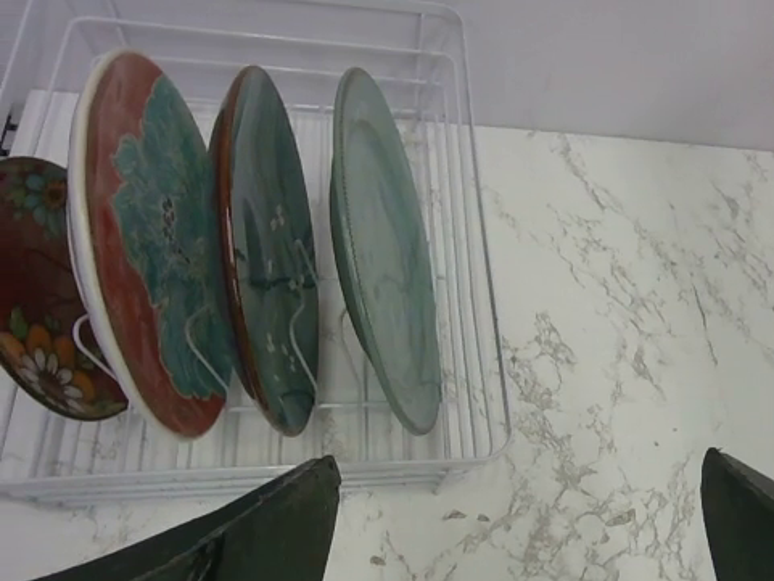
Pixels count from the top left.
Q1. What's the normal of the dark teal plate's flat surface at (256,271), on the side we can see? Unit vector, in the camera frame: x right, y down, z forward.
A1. x=0.99, y=-0.09, z=-0.04

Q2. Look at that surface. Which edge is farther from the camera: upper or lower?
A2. The upper edge.

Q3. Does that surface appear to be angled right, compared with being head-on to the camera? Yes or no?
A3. Yes.

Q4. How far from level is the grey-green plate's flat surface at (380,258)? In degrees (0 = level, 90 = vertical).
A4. 73 degrees.

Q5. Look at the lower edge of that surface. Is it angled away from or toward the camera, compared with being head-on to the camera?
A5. Toward the camera.

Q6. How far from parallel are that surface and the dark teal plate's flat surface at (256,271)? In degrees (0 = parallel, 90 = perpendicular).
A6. 11 degrees.

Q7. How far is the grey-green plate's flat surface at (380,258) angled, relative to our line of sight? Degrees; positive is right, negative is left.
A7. 77

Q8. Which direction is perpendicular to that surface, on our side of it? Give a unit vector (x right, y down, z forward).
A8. x=0.96, y=-0.18, z=-0.22

